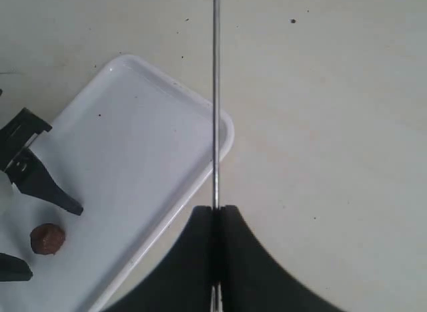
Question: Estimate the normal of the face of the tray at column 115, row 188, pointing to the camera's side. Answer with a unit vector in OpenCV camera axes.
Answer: x=-0.34, y=-0.37, z=-0.86

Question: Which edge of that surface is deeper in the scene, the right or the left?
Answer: the left edge

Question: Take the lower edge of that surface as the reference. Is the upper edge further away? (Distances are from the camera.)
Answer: yes

